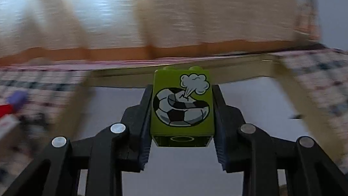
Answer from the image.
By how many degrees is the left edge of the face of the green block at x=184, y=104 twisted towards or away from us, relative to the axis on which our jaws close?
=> 0 degrees
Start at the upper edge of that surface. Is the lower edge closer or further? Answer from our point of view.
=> closer
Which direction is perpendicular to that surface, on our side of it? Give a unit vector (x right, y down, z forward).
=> [-0.03, -0.41, -0.91]
